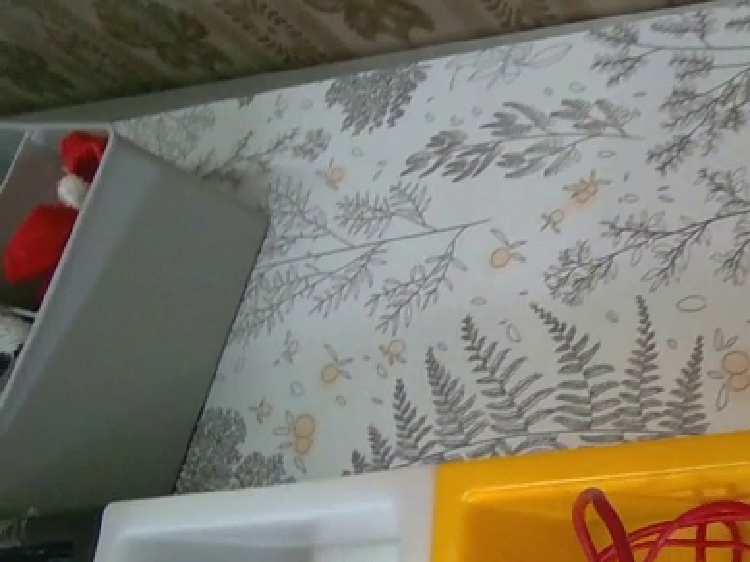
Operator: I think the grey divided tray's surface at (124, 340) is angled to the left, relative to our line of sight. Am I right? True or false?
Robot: false
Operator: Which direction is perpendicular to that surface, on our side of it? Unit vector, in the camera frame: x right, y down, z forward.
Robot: (0.75, 0.10, -0.65)
